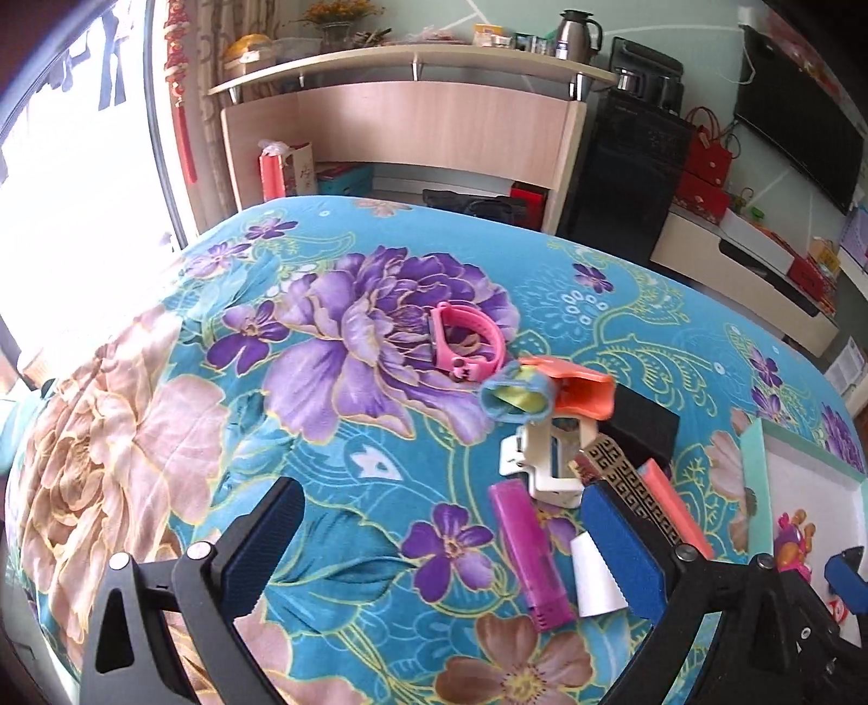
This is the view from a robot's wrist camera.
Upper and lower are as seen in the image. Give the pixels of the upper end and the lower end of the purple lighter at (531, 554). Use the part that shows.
(505, 480) and (557, 628)
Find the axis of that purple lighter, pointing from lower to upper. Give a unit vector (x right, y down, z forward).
x=-0.23, y=-0.70, z=0.67
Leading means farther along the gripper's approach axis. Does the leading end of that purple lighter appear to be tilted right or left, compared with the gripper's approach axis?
Left.
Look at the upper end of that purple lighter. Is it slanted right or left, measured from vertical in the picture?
Left.
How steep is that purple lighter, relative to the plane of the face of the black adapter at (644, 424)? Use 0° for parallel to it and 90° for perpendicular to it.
1 degree.
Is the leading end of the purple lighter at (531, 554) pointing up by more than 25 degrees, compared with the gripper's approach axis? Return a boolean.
True
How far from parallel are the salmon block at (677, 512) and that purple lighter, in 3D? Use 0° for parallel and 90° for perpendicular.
14 degrees.
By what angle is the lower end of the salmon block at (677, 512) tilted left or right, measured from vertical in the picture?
Right by 36 degrees.
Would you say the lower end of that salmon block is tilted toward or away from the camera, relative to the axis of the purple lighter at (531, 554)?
Away from the camera.
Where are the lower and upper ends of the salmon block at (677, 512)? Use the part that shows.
(710, 559) and (642, 465)
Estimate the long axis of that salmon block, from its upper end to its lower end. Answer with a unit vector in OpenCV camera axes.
x=0.45, y=0.64, z=-0.62
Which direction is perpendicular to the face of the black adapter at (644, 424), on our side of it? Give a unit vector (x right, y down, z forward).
x=-0.01, y=-0.70, z=-0.71
